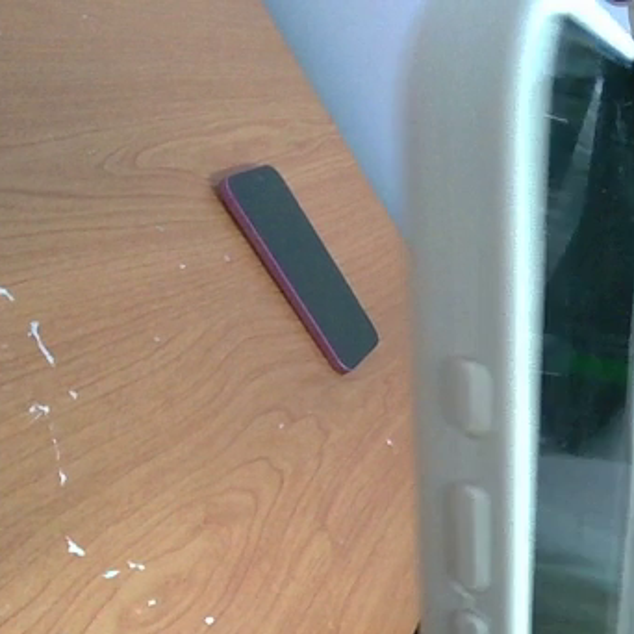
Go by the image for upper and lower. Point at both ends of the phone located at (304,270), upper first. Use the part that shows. (240,168) and (362,363)
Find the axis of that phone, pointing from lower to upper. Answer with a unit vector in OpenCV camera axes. x=-0.52, y=-0.85, z=-0.04
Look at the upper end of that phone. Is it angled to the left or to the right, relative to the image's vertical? Left
